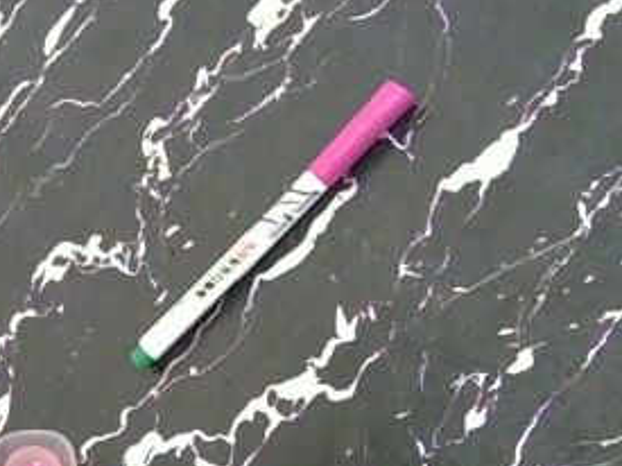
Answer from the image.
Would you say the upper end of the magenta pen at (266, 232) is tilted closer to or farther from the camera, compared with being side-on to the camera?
Closer to the camera.
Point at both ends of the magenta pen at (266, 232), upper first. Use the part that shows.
(407, 90) and (135, 364)
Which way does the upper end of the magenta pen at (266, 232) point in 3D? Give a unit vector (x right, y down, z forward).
(0.70, -0.70, -0.16)
